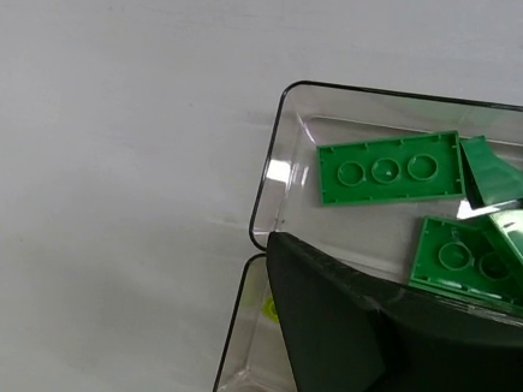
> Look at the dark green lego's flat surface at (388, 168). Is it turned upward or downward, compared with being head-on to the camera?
Up
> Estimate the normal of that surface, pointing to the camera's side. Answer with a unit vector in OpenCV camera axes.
x=-0.21, y=-0.11, z=-0.97
